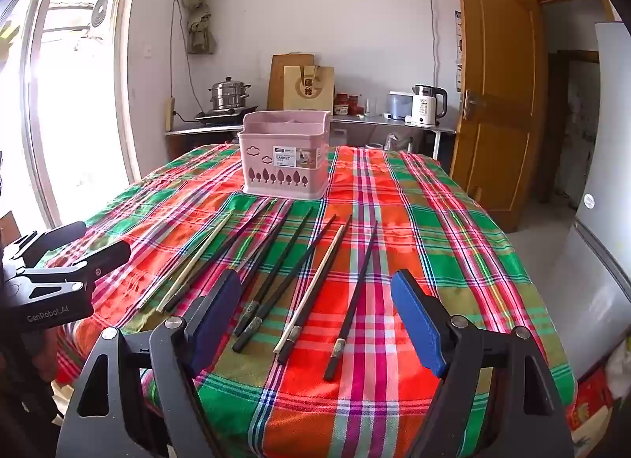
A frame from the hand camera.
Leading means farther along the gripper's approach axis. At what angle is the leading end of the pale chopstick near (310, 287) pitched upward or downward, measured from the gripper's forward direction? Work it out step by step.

Ends: upper (345, 220); lower (274, 353)
Axis, lower to upper (right, down, forward): (0.34, -0.51, 0.79)
Fingers: (-0.01, -0.33, 0.94)
Result: 14 deg up.

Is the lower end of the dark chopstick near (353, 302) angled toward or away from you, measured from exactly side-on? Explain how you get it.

Ends: lower (326, 380); upper (376, 222)
Axis, upper to lower (right, down, forward): (-0.33, 0.50, -0.80)
Result: Toward.

